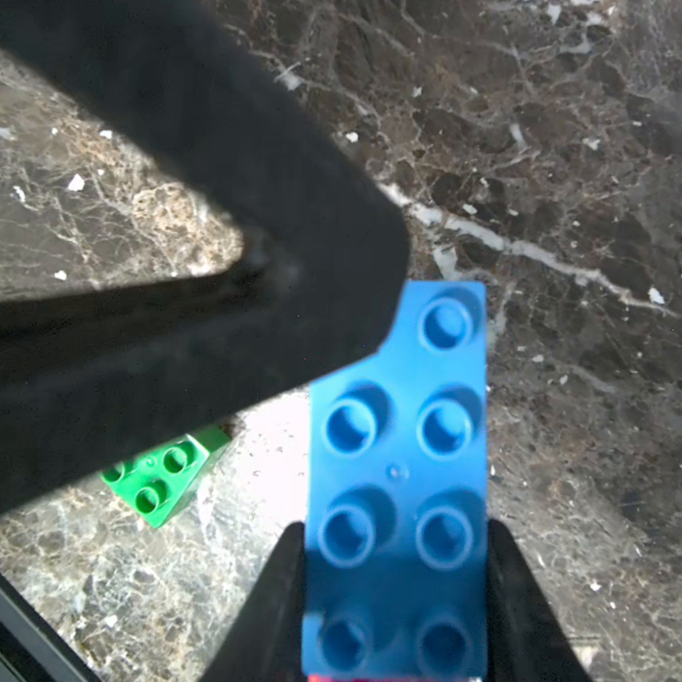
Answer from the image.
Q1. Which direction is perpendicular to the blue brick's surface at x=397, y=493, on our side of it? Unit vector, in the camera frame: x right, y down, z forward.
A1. x=-0.23, y=0.03, z=-0.97

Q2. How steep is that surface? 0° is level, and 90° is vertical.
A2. 4 degrees.

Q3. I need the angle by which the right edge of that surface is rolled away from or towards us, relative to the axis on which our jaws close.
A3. Towards us by 7 degrees.

